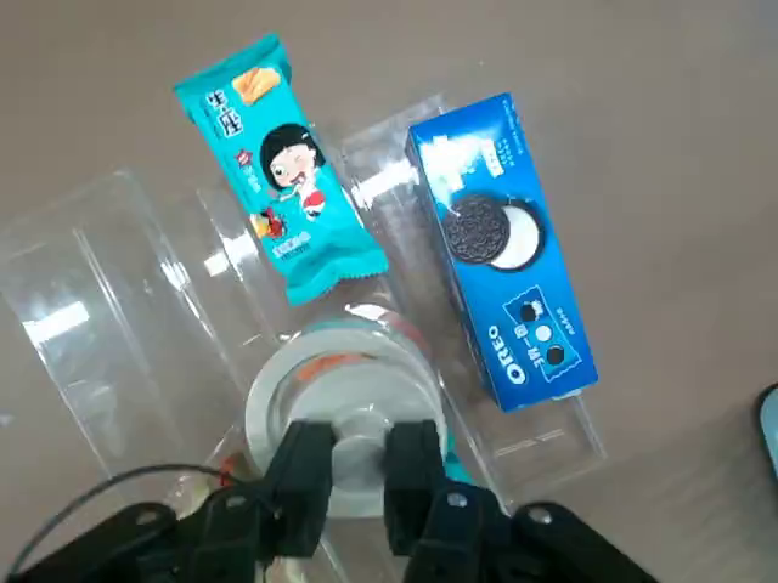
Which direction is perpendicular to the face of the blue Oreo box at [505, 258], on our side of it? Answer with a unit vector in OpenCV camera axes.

[-0.02, 0.08, -1.00]

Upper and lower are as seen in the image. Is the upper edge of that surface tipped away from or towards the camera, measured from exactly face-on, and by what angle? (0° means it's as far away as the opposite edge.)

1 degree towards

